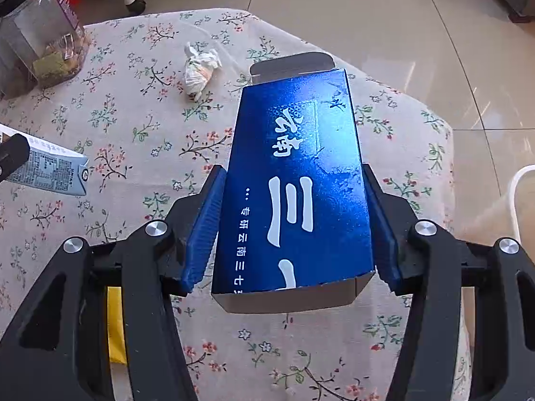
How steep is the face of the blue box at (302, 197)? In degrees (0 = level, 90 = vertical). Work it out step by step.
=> Normal (right, down, forward): [-0.29, -0.50, -0.82]
Up: [-0.12, -0.31, -0.94]
Result: 16°.
